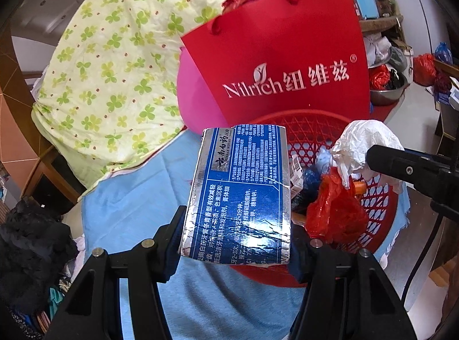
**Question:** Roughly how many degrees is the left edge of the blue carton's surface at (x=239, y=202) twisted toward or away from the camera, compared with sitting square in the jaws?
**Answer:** Away by 2°

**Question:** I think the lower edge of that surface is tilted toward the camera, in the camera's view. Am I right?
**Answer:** Yep

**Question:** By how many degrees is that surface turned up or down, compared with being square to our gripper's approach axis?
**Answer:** Up by 45°

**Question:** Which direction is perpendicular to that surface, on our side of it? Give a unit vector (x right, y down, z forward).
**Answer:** x=-0.02, y=-0.47, z=-0.88

